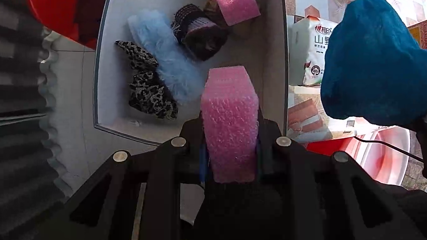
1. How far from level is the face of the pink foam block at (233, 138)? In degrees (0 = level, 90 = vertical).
16°
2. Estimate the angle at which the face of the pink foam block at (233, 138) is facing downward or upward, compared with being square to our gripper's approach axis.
8° upward
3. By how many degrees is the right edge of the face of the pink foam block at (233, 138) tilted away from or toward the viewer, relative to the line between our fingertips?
2° away from the viewer
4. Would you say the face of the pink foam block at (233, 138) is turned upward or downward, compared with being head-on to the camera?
Downward
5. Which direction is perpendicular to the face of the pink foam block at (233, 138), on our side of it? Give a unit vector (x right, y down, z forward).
[-0.04, 0.44, -0.90]
